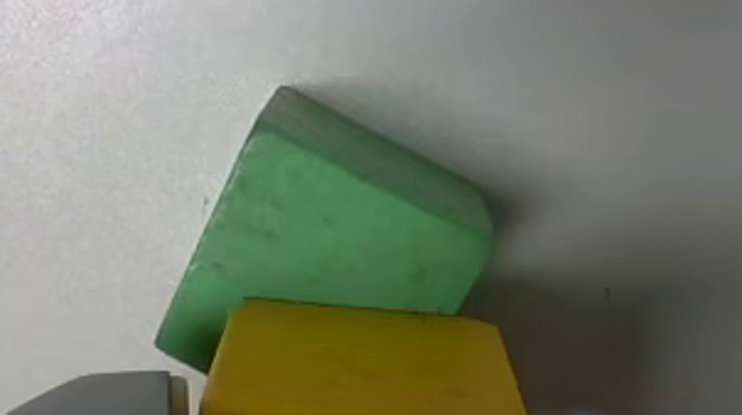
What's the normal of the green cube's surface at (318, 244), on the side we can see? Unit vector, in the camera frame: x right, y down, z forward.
x=0.01, y=0.20, z=-0.98
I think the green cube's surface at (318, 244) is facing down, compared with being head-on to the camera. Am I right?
yep
